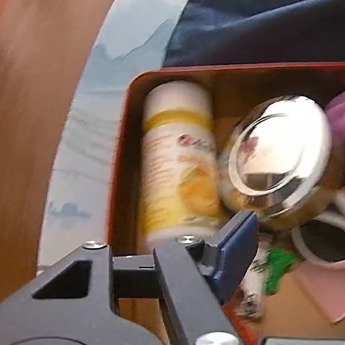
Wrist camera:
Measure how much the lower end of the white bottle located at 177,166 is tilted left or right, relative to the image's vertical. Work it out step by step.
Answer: Ends: lower 179,252; upper 180,80
Result: 0 degrees
